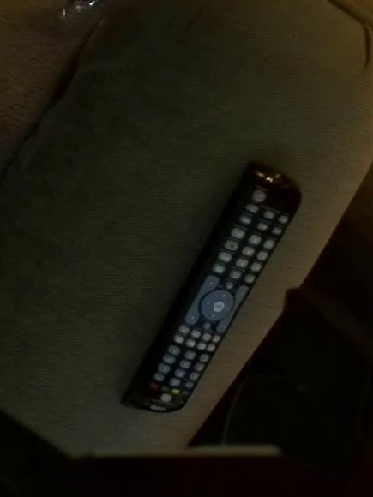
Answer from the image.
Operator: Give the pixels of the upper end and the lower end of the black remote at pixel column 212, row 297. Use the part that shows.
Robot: column 282, row 174 and column 145, row 416
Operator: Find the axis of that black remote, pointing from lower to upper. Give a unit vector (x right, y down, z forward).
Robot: [0.45, -0.87, -0.21]
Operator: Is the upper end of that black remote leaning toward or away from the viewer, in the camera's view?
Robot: toward the viewer
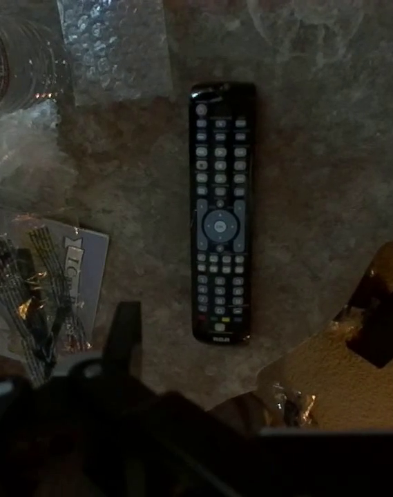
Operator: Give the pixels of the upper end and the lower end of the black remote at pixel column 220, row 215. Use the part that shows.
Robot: column 222, row 82 and column 219, row 343
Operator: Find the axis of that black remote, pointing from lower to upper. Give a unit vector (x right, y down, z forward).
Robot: [-0.01, -0.95, -0.31]
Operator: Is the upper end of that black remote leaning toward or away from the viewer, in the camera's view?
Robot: toward the viewer
